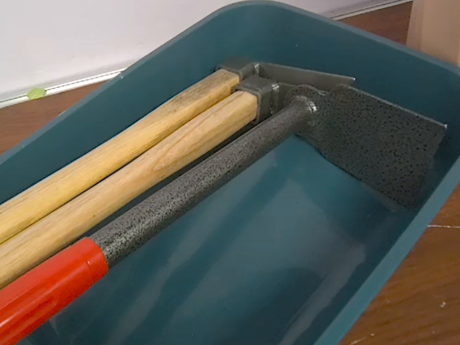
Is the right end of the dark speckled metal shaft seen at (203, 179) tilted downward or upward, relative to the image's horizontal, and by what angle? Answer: Up by 35°.
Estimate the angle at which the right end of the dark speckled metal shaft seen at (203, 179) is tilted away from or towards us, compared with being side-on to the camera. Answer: Away by 41°.
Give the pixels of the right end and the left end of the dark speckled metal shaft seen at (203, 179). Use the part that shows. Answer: (313, 102) and (100, 253)
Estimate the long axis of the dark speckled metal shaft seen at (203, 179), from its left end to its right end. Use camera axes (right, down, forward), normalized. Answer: [0.62, -0.43, 0.65]
